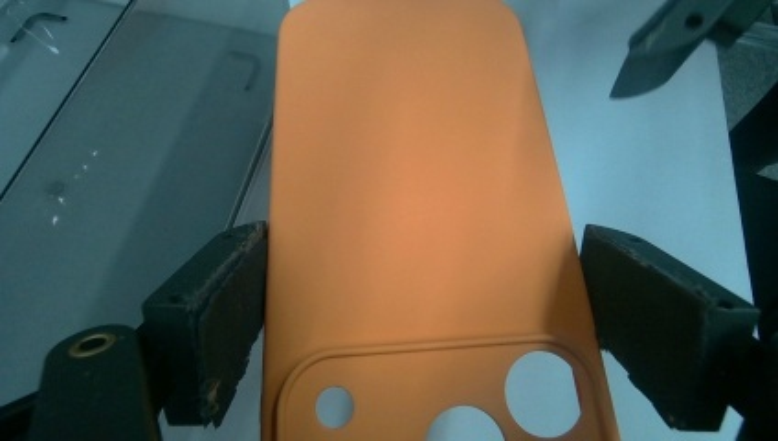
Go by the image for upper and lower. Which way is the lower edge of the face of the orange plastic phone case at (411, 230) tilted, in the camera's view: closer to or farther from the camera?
Closer.
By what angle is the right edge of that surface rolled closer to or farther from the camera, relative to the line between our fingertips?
Farther by 1 deg.
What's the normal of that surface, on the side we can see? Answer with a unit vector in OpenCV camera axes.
(0.02, -0.36, -0.93)
